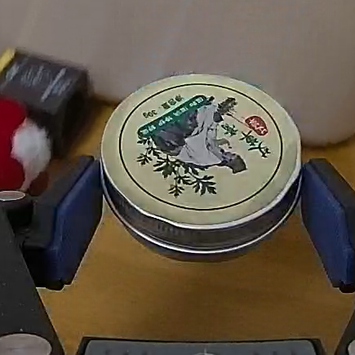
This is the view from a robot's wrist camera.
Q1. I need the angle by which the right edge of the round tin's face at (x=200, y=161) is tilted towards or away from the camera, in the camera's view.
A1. 2° away.

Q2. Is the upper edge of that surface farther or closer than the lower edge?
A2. Farther.

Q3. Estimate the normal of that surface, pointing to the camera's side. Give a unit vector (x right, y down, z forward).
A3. [0.00, -0.58, -0.82]

